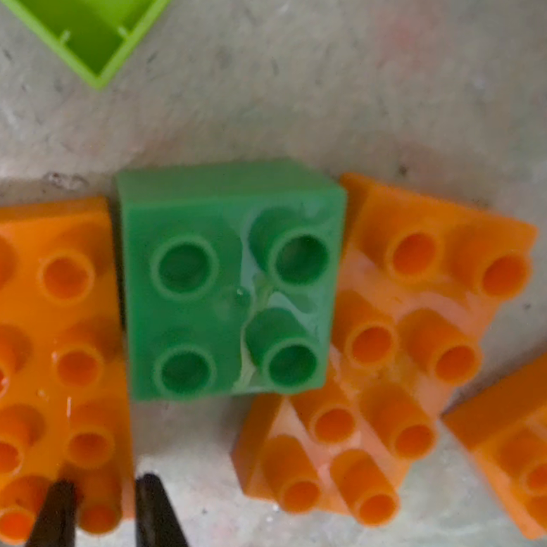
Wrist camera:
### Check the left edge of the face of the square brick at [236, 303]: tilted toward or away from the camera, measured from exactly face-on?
toward

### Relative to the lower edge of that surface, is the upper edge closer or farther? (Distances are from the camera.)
closer

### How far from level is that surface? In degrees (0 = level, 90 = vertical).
4°

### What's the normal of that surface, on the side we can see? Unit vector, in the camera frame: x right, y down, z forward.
[0.31, 0.37, -0.87]

